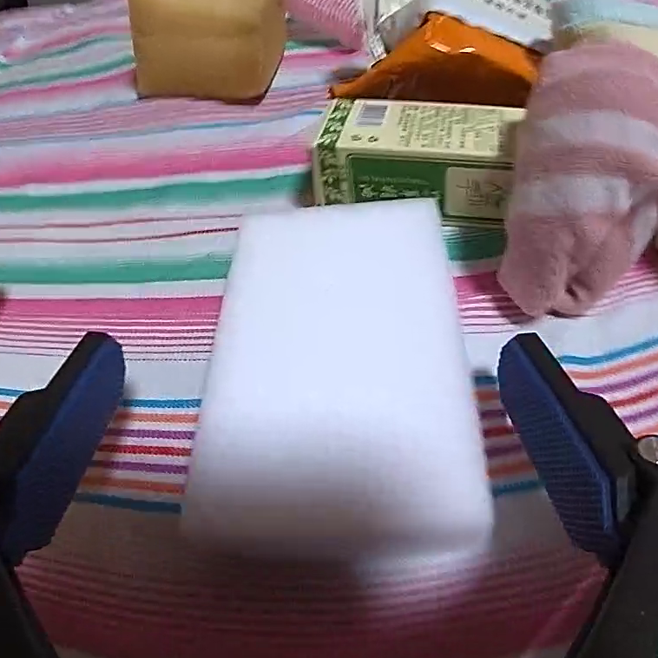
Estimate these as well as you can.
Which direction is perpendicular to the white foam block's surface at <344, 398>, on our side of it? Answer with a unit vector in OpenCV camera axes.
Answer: (-0.11, -0.59, -0.80)
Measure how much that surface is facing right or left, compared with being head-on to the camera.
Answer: 6 degrees left.
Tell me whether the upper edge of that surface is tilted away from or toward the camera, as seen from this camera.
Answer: Away from the camera.
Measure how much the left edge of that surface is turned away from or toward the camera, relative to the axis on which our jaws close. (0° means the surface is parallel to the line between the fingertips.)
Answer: 8 degrees away from the camera.
